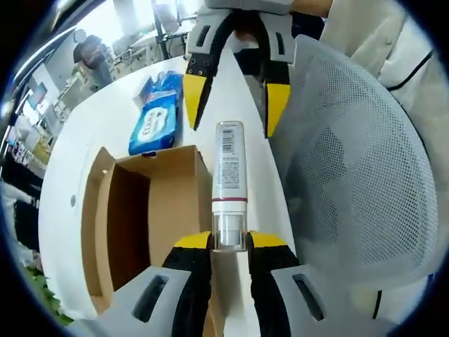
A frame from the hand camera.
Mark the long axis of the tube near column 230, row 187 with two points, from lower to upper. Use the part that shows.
column 230, row 251 and column 230, row 121
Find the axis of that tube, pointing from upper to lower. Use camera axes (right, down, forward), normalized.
x=-0.02, y=0.93, z=-0.37
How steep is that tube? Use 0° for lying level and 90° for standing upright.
4°
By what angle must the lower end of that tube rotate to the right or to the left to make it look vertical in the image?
0°
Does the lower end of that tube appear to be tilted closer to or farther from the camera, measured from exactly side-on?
closer
